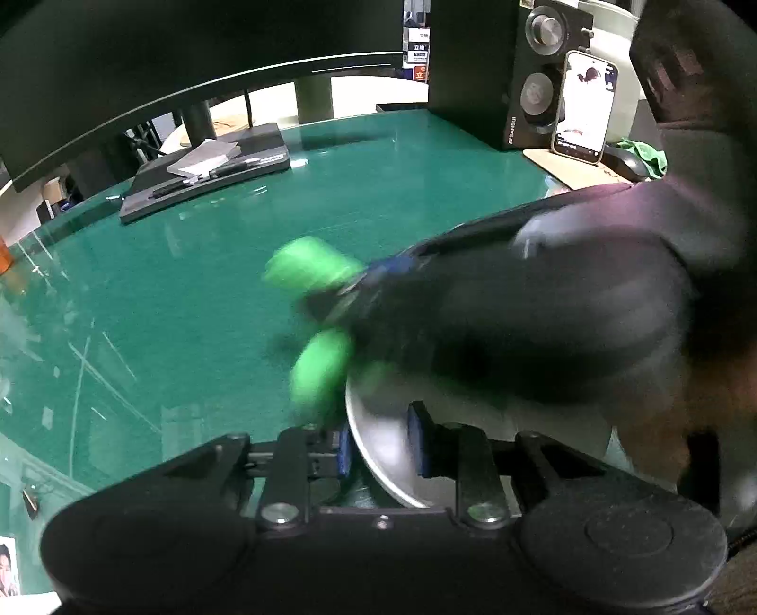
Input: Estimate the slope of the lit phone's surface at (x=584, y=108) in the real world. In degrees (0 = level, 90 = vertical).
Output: 84°
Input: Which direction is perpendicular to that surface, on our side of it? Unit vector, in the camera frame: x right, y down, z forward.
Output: (-0.26, 0.65, -0.72)
